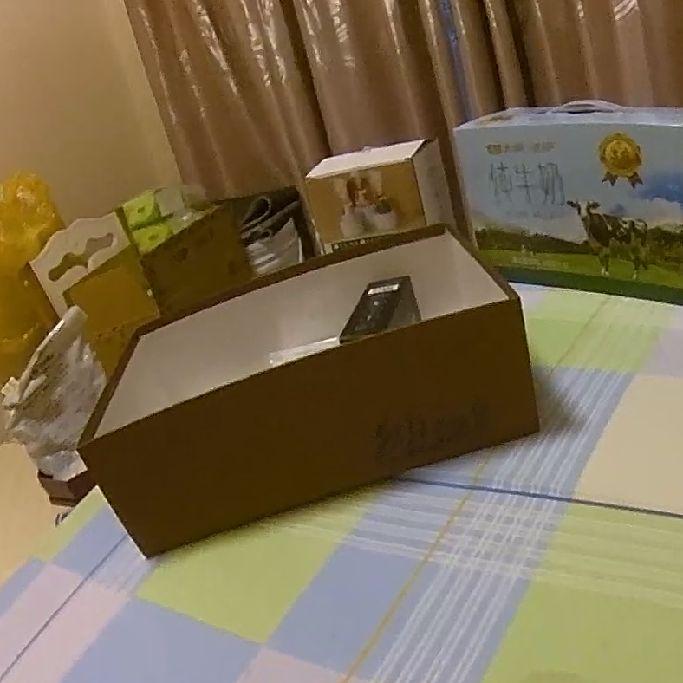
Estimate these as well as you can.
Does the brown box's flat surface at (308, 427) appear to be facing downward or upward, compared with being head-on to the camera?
downward
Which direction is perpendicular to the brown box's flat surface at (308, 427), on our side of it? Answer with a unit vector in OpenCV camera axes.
(0.07, 0.39, -0.92)
